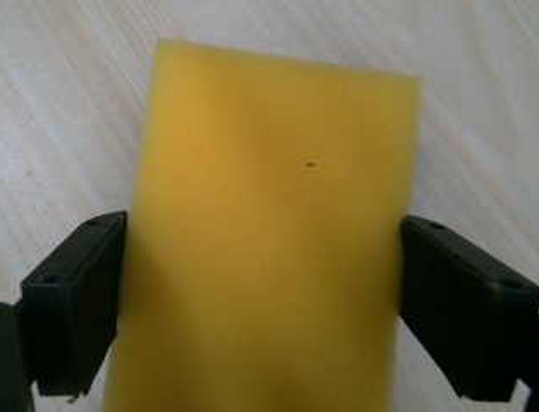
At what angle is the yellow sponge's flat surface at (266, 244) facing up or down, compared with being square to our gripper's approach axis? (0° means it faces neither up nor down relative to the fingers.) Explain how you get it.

Normal (right, down, forward): x=0.16, y=-0.06, z=-0.99
Fingers: x=-0.13, y=-0.31, z=0.94
Result: Up by 21 degrees

